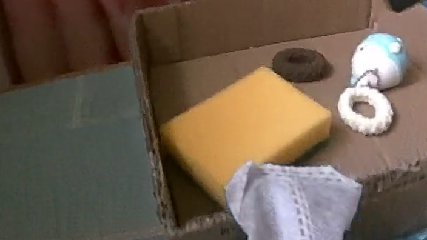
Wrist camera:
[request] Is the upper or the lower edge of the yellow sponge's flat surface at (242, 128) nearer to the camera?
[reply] Lower.
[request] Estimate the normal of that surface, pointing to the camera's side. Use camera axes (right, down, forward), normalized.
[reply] x=-0.04, y=-0.69, z=-0.73
